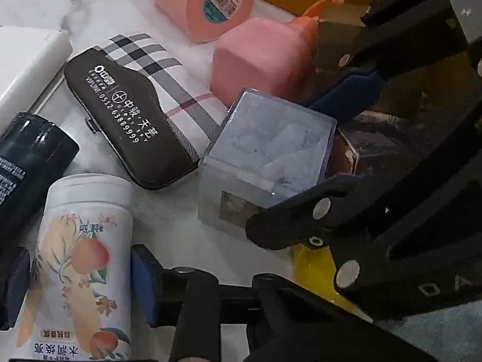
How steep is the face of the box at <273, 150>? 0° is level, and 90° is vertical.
2°
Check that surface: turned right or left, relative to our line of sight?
right
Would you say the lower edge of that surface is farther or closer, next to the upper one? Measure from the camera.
closer
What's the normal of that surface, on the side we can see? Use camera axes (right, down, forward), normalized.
x=0.10, y=-0.53, z=-0.84
